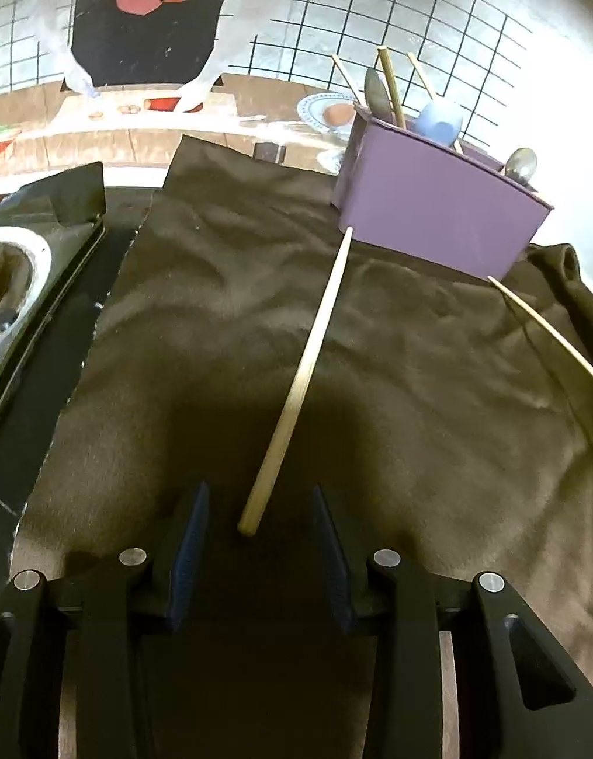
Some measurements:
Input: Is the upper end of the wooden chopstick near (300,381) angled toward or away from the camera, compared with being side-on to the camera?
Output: away from the camera
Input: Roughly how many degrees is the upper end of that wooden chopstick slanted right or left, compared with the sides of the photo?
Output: 19° right
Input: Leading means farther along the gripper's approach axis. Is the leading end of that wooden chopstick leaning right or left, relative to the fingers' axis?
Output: right
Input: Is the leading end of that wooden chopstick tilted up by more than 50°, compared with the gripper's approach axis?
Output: no
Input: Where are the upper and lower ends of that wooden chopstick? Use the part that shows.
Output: (351,227) and (245,535)
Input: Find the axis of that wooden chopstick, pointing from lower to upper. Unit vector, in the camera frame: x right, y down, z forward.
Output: [0.26, -0.73, 0.64]
